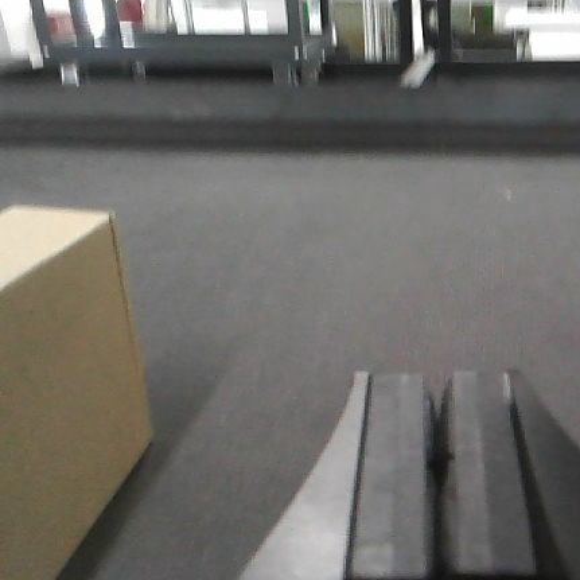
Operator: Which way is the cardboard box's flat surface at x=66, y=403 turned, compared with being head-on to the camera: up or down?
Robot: Down
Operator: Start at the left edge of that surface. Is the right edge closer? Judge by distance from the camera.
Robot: No
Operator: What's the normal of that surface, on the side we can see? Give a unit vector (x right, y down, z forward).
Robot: x=0.96, y=0.09, z=-0.28
